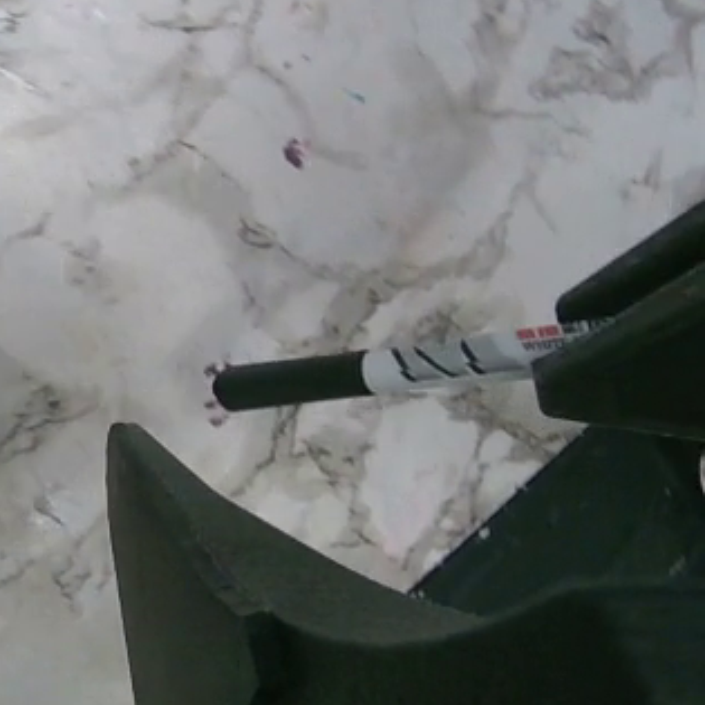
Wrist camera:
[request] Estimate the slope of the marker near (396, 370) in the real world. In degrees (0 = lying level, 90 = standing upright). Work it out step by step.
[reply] Ends: right (609, 342); left (214, 394)
Axis, left to right (right, down, forward): [0.85, -0.14, -0.51]
Up: [0.68, -0.11, -0.72]
Result: 75 degrees
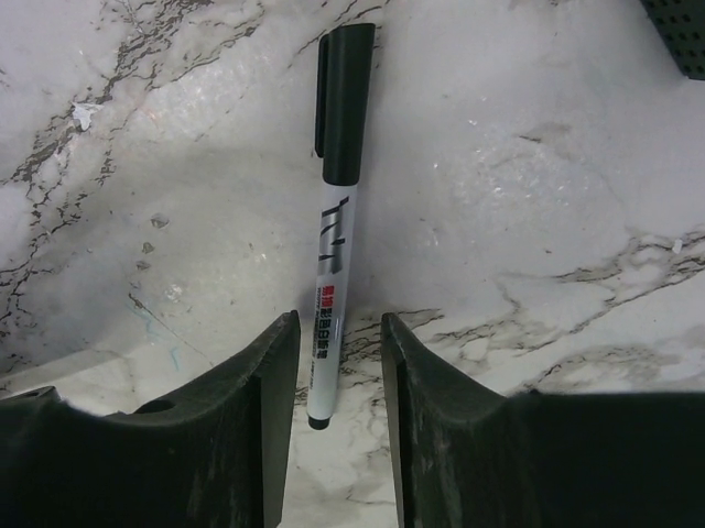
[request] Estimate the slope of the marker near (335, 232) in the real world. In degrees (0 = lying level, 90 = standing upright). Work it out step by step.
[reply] Ends: upper (348, 21); lower (323, 429)
Axis, lower to upper (right, down, forward): [0.07, -0.89, -0.44]
Up: [-0.05, 0.44, -0.90]
Result: 0 degrees
